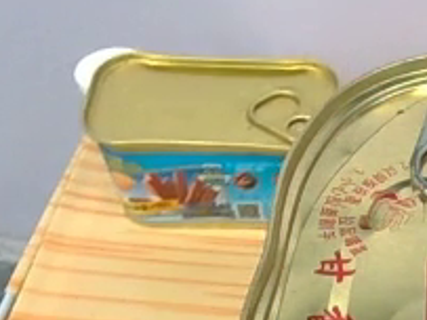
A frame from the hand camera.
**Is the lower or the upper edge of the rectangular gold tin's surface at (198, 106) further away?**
upper

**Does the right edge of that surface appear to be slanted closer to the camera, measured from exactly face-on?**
yes

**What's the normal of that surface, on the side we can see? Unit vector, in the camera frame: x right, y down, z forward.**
(-0.15, -0.74, -0.66)

